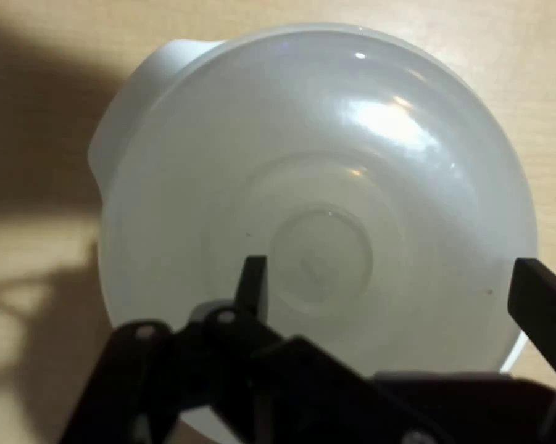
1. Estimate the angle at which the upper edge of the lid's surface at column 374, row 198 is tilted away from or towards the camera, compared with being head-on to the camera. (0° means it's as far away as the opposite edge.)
Towards the camera by 4°.
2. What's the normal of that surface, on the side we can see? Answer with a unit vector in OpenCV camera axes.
(0.00, 0.12, -0.99)
